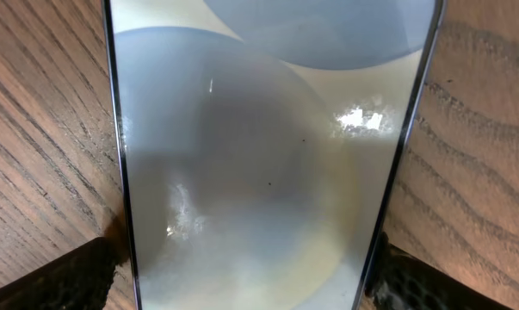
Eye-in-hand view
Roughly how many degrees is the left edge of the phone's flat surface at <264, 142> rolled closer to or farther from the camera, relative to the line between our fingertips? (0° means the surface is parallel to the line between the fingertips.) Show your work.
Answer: Normal (right, down, forward): (0.04, 0.35, -0.94)
Line between the fingertips: (1.00, 0.01, 0.05)
Result: Farther from the camera by 1 degree
